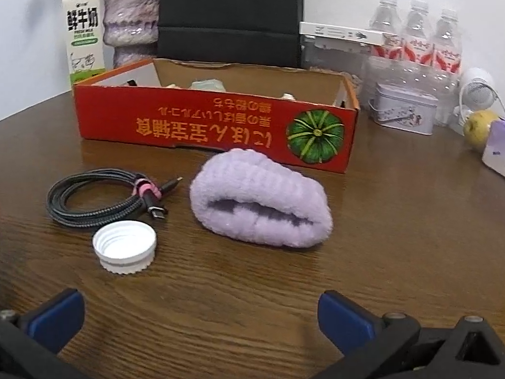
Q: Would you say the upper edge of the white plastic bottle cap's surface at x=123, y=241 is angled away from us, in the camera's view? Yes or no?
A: Yes.
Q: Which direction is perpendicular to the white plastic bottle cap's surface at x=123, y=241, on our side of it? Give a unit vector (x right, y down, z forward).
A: x=0.05, y=-0.86, z=-0.51
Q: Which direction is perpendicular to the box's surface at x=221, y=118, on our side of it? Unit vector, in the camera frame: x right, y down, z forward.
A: x=-0.19, y=0.49, z=-0.85
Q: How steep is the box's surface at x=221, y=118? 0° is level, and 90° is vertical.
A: 87°.
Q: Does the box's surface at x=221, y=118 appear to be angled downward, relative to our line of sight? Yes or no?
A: Yes.
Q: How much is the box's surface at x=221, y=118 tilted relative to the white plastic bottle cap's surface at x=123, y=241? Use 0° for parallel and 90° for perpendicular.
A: 89°.
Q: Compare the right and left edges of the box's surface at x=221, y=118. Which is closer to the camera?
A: Right.
